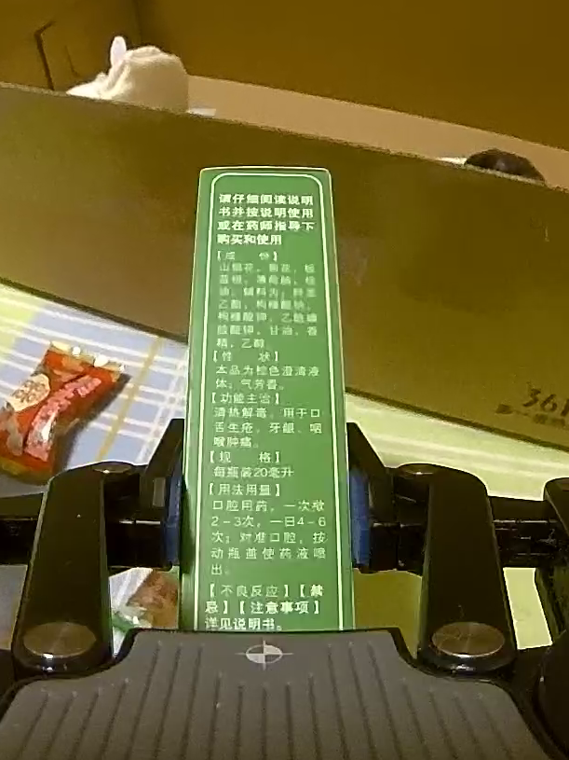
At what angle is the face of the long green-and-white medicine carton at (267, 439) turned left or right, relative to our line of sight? left by 1°
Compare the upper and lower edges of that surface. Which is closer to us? lower
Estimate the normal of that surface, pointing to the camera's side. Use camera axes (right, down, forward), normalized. (0.01, -0.44, -0.90)
